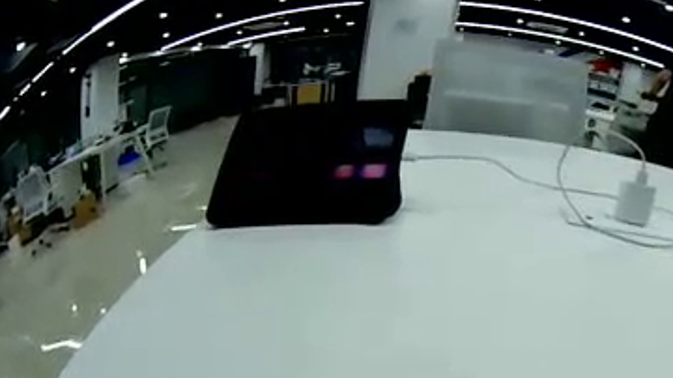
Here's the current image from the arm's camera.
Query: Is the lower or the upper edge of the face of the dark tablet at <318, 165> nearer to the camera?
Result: Lower
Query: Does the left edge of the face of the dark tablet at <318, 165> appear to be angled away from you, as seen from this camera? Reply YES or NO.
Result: YES
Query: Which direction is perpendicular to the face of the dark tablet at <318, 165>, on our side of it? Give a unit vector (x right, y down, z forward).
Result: [-0.25, -0.28, -0.93]
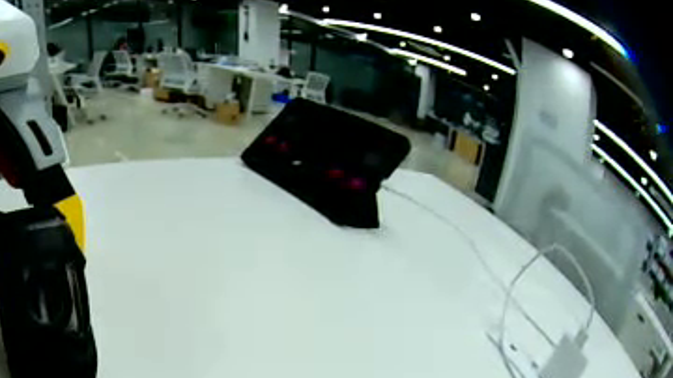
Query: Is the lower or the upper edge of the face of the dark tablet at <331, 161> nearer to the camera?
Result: Lower
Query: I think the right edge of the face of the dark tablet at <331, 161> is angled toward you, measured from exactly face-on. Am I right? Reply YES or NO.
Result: YES
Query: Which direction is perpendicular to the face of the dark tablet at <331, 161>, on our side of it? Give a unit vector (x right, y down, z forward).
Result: [-0.39, -0.49, -0.78]
